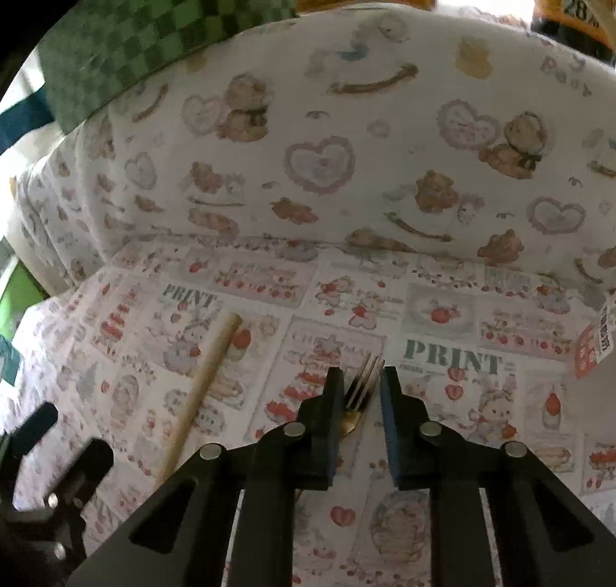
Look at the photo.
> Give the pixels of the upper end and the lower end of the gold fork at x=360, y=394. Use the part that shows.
x=376, y=354 and x=343, y=435
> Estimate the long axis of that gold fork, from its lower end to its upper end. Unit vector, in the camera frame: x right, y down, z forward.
[0.46, -0.73, 0.50]
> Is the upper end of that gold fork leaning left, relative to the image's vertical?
No
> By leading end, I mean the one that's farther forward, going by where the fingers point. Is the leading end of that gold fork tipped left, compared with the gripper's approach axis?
No
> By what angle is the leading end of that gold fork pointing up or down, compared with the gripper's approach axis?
Up by 39 degrees
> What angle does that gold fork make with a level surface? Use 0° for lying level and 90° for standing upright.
2 degrees
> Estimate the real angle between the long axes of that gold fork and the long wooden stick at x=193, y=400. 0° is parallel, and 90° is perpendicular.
7 degrees
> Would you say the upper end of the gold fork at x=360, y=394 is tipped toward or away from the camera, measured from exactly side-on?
Away from the camera
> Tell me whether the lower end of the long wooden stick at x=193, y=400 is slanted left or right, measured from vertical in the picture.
Left
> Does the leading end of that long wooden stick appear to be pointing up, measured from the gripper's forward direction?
Yes
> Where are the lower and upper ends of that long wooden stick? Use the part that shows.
x=162, y=491 and x=234, y=312
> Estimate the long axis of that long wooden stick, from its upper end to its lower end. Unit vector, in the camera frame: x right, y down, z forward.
[-0.34, 0.78, -0.53]
